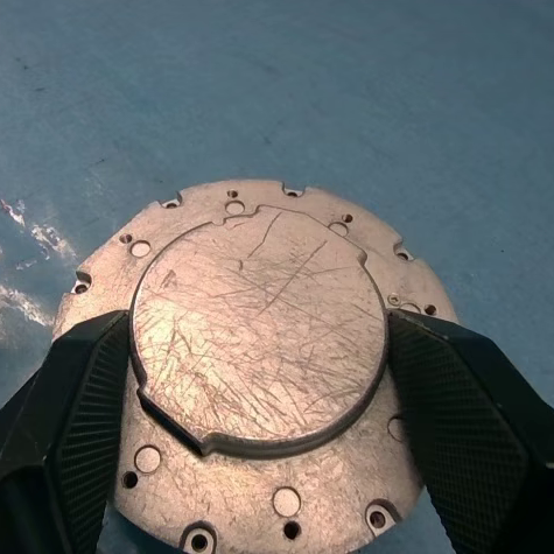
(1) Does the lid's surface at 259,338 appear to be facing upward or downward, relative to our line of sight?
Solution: Up
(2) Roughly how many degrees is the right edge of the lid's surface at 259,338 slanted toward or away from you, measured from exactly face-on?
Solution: 6° away
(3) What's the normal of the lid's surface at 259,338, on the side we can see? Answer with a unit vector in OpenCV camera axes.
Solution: (0.12, -0.56, -0.82)
